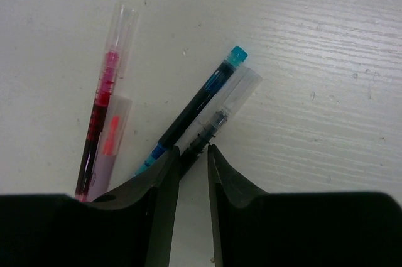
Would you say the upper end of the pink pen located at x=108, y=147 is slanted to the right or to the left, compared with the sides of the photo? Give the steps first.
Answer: Ends: upper x=121, y=96; lower x=94, y=201
Result: right
